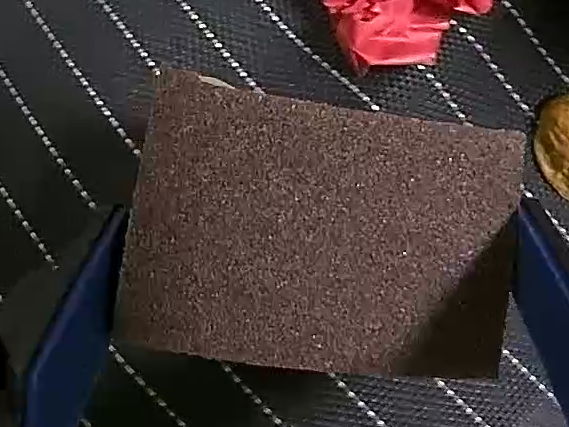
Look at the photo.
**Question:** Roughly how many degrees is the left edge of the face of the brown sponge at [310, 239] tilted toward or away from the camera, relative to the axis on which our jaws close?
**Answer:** toward the camera by 9°

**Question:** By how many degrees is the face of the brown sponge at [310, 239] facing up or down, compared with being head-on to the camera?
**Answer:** down by 2°

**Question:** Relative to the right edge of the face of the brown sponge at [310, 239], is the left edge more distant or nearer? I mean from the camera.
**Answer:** nearer

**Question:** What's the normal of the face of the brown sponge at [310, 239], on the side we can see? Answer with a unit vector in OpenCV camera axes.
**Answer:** x=0.11, y=0.00, z=-0.99

